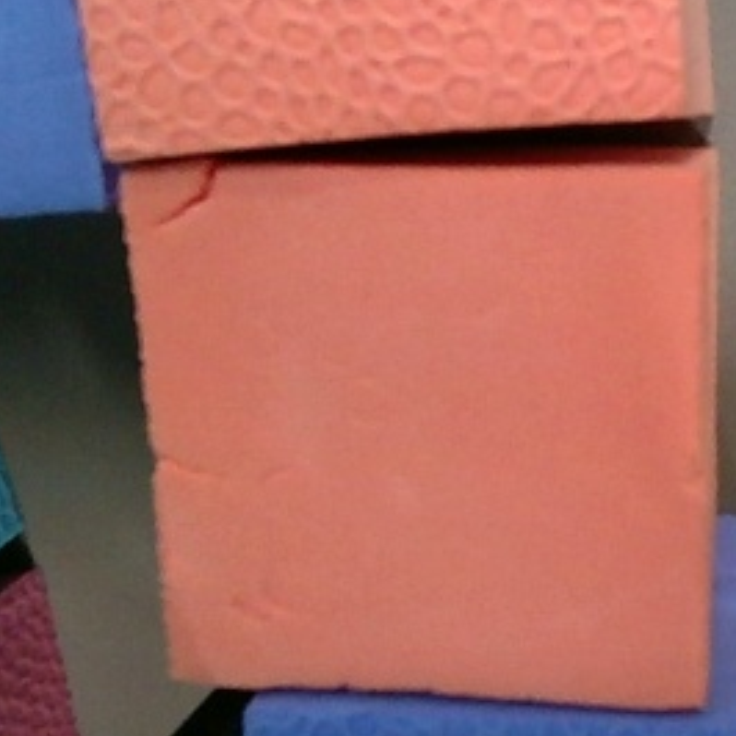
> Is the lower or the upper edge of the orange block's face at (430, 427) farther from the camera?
the lower edge
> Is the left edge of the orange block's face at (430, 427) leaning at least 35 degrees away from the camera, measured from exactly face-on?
no
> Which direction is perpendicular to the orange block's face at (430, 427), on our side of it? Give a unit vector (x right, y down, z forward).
(-0.35, 0.23, -0.91)
